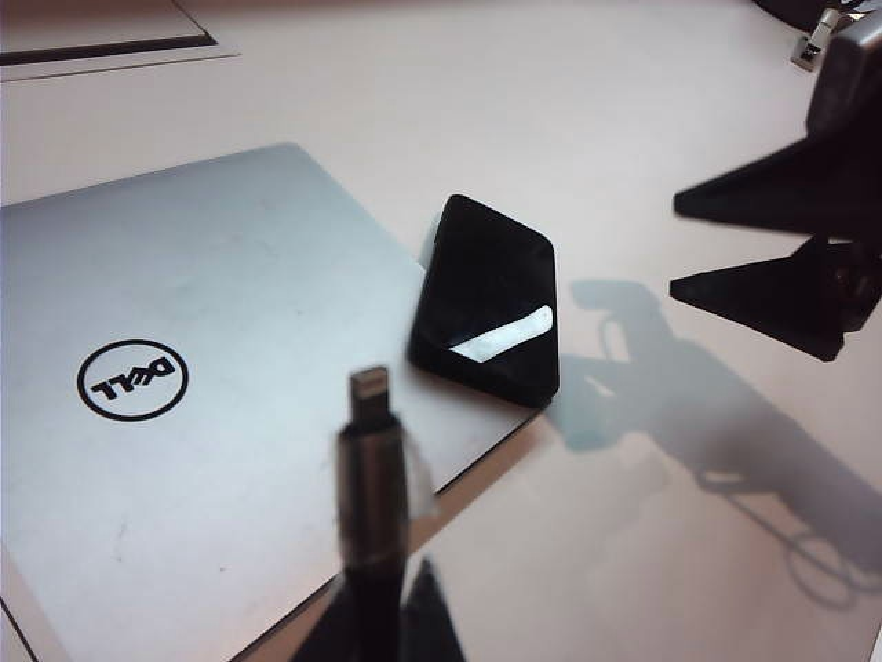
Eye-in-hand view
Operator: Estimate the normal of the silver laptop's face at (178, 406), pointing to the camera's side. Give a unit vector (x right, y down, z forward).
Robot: (0.31, -0.63, -0.71)
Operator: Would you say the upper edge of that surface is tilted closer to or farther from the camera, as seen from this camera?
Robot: Farther from the camera
